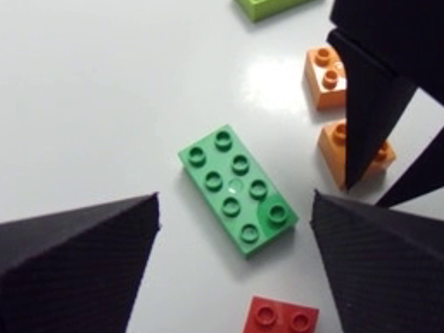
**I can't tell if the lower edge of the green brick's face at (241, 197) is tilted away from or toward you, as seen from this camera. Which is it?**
toward

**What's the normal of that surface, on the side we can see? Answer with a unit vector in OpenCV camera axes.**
(-0.04, -0.37, -0.93)

